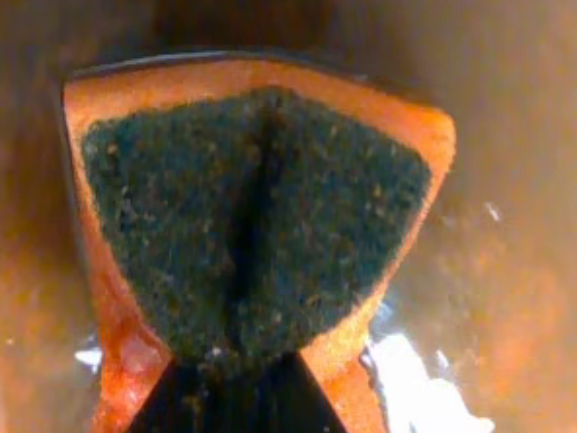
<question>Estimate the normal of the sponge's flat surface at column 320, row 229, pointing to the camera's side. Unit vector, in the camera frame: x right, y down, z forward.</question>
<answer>x=0.08, y=0.18, z=-0.98</answer>
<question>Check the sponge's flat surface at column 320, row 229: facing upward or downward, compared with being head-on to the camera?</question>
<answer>Downward.</answer>
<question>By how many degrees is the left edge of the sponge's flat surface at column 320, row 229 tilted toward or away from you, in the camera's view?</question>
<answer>7° toward me.</answer>
